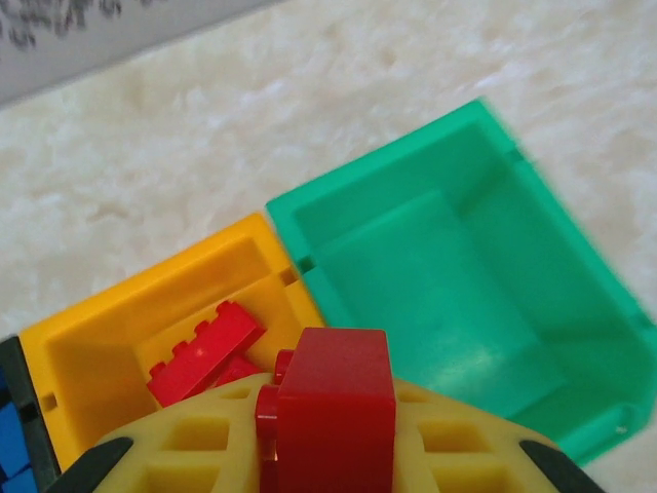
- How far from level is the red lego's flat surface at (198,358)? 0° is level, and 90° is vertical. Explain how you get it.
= Normal (right, down, forward): (-0.02, -0.26, -0.96)
Up: (-0.01, -0.27, -0.96)
Result: 1 degree
